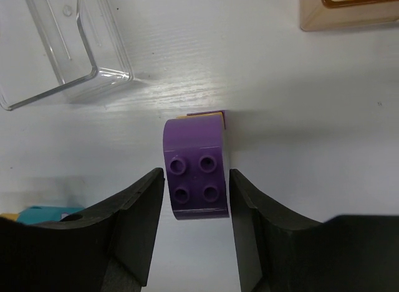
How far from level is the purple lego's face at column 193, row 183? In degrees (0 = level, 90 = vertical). 4°
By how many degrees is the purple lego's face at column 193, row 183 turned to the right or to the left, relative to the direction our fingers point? left by 4°
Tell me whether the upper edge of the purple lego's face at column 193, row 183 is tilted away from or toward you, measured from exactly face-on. toward
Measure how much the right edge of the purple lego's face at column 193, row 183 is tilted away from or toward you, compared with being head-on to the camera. toward by 7°
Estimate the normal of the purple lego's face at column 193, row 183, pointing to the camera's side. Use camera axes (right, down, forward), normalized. [-0.09, 0.21, -0.97]
